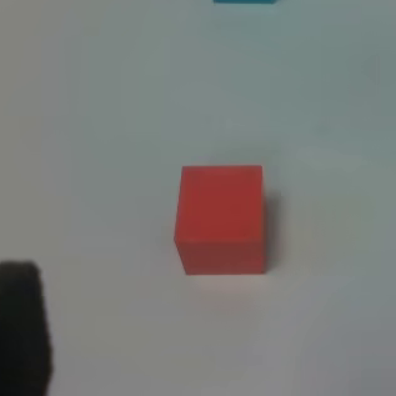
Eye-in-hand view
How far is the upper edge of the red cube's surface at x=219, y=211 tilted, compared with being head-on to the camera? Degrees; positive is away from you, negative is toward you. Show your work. Normal (right, down, forward): (-0.13, -0.49, -0.86)
Result: 28
